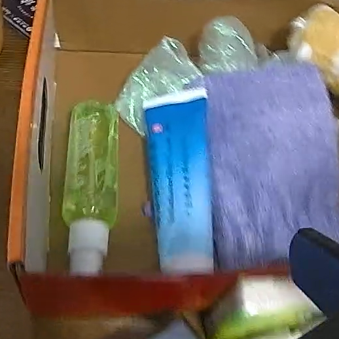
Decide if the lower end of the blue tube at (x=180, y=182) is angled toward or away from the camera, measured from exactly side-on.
Toward
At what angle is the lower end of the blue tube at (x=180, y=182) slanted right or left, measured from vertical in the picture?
Right by 4 degrees
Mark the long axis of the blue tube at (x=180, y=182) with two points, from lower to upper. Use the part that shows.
(x=187, y=274) and (x=172, y=90)
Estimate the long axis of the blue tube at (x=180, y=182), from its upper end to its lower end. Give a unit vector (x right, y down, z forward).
x=0.05, y=0.80, z=-0.60
